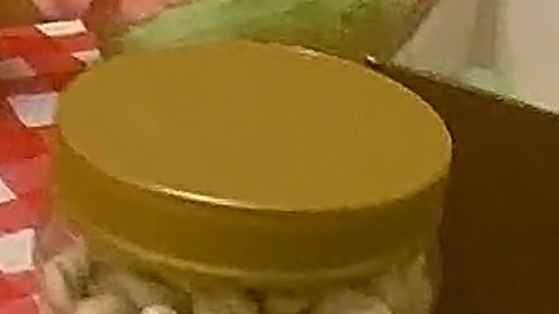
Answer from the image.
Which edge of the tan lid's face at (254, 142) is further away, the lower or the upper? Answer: upper
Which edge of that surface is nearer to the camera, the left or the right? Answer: left
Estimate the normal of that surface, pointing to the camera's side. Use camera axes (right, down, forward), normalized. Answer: x=0.11, y=-0.87, z=-0.47
